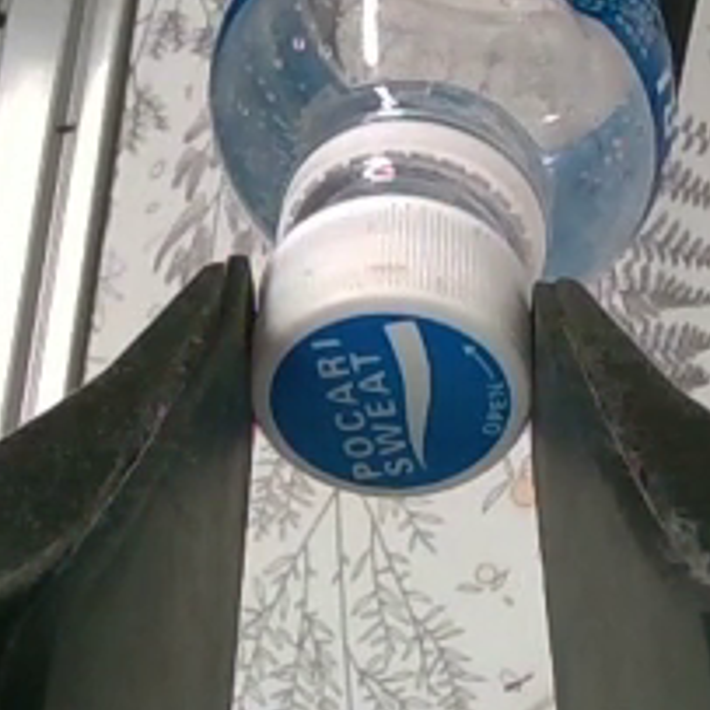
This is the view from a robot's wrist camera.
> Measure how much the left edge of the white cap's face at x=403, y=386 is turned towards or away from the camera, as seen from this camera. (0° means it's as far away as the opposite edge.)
away by 3 deg
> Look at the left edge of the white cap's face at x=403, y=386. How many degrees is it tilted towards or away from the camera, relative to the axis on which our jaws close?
away by 2 deg
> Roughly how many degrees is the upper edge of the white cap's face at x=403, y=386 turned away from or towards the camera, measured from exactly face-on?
towards by 40 deg
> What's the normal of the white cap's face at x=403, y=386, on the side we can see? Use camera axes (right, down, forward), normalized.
[-0.07, 0.63, -0.77]
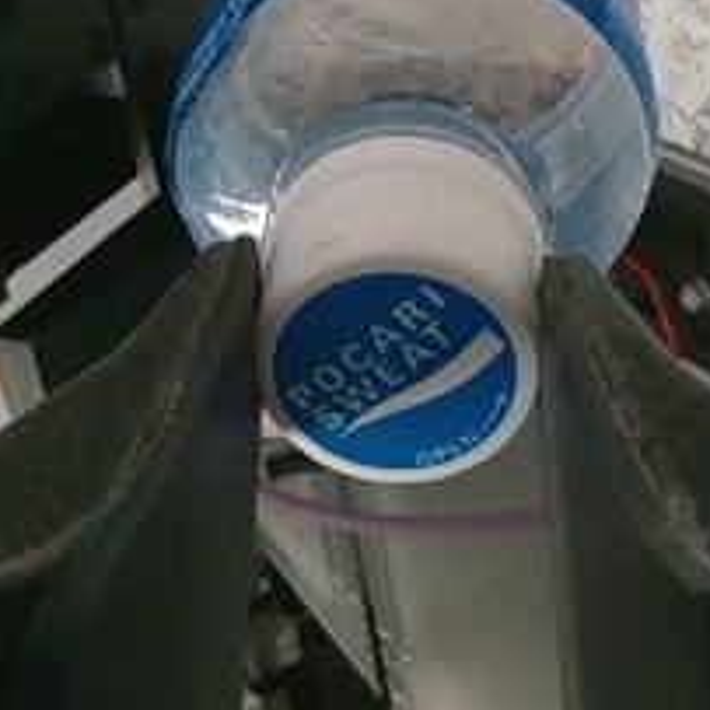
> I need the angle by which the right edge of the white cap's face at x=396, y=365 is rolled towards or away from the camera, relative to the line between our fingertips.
away by 3 deg
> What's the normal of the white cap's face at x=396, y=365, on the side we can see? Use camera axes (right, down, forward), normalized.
[0.00, 0.57, -0.82]
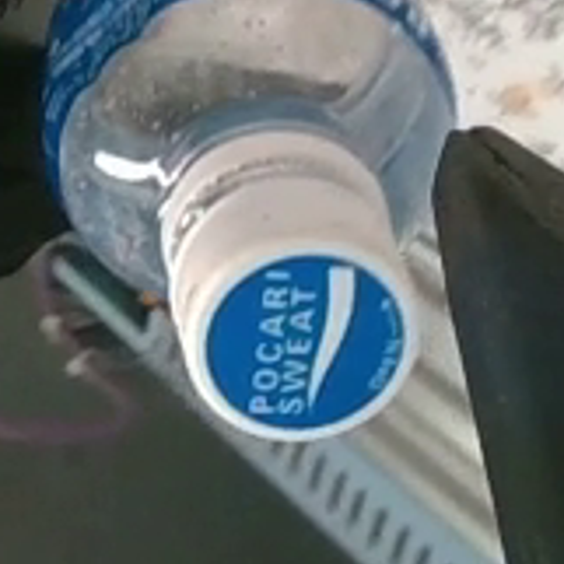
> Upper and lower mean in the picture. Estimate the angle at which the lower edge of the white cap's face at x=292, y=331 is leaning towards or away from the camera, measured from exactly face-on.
away by 31 deg
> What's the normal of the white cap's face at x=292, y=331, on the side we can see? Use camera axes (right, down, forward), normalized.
[0.12, 0.48, -0.87]
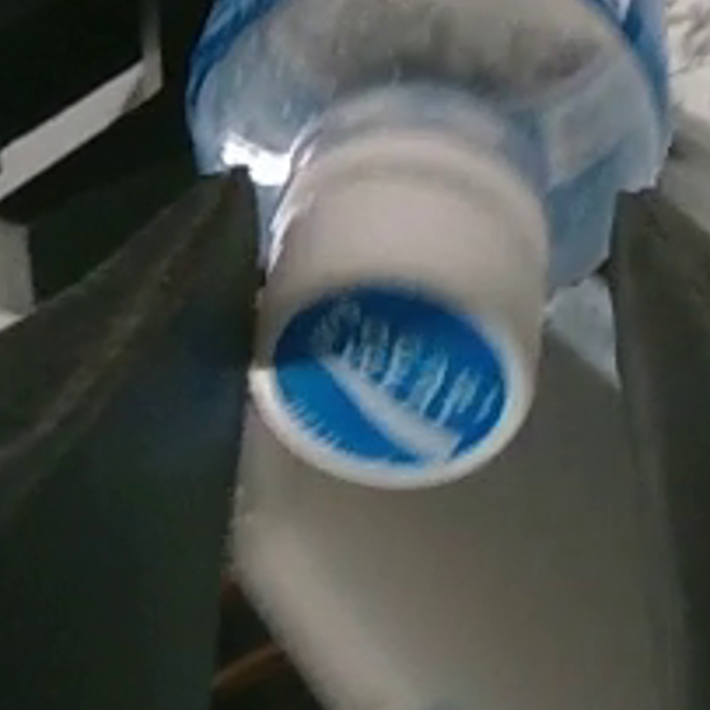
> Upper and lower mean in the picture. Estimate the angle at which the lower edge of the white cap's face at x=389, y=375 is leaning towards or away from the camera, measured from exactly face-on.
away by 38 deg
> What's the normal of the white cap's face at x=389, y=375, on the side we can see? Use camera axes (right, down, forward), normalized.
[-0.14, 0.60, -0.79]
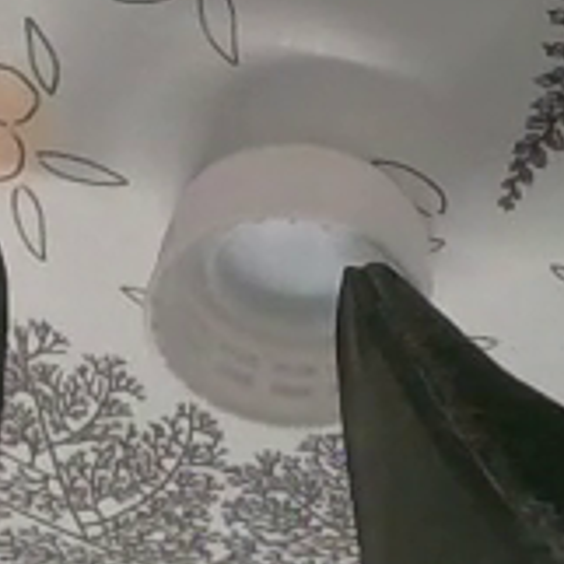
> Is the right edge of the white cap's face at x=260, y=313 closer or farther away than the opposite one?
closer
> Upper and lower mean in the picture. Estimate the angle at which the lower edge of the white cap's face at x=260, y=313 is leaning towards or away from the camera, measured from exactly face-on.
away by 43 deg
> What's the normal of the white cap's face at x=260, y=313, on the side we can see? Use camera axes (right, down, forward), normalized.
[-0.15, 0.66, -0.74]
